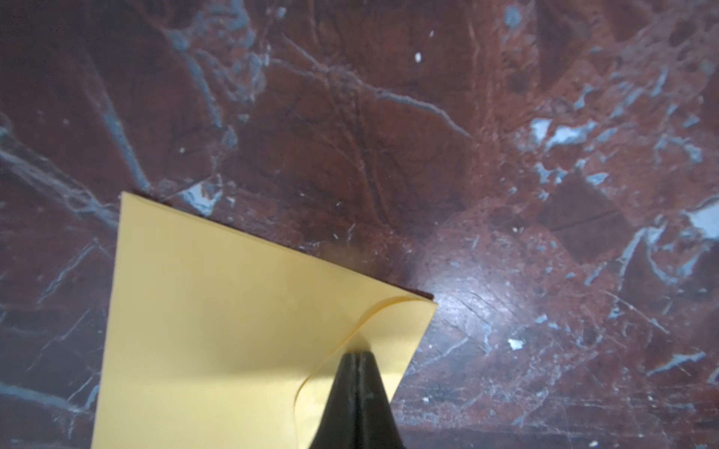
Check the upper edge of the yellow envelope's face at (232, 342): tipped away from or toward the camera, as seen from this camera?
Toward.
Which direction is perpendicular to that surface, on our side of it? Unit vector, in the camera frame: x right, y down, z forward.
[0.01, 0.27, -0.96]
